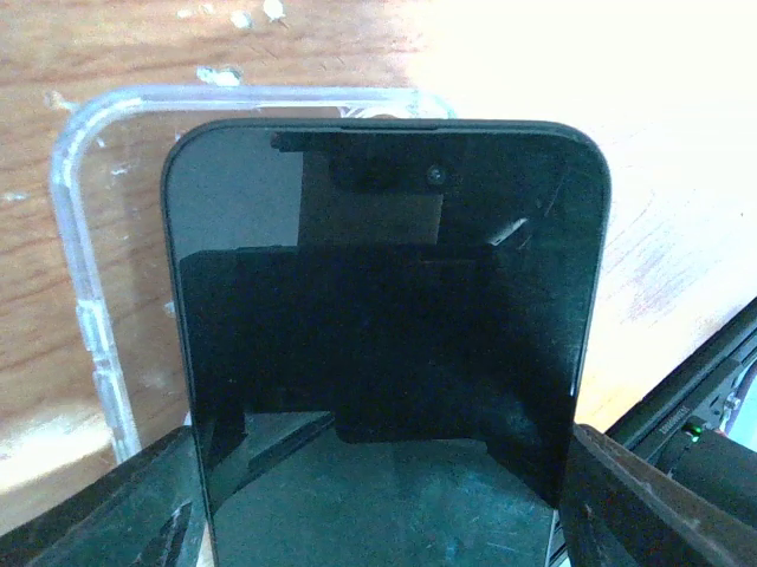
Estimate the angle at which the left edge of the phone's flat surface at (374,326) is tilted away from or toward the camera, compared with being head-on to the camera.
Toward by 3°.
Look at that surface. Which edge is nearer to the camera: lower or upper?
Upper.
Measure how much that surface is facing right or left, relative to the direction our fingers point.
Right by 4°.
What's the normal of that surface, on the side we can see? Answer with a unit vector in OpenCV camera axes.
(0.06, 0.31, -0.95)
